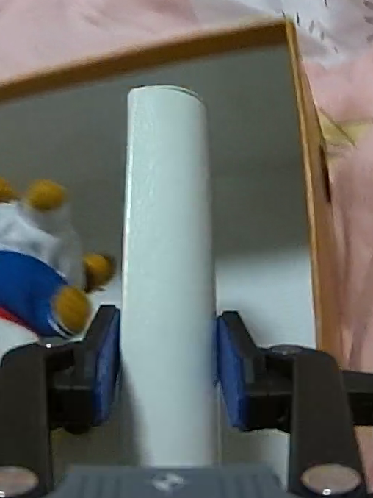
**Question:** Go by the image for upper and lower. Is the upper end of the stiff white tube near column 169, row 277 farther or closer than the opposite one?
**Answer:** Farther

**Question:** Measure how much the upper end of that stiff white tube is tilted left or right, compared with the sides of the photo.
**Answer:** 1 degree right

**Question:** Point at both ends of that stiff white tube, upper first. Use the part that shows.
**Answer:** column 173, row 86 and column 164, row 466

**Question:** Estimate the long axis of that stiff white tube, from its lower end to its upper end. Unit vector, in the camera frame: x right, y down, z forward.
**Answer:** x=0.01, y=-0.92, z=0.40

